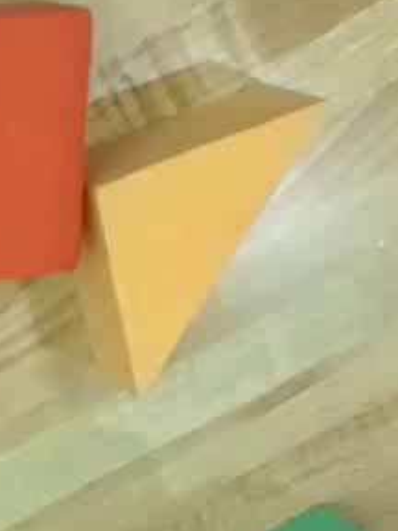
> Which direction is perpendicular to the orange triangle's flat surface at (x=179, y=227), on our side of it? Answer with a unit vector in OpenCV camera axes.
[0.47, 0.26, -0.84]
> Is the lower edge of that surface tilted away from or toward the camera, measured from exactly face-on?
away
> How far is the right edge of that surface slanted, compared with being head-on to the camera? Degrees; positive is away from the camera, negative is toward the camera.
29
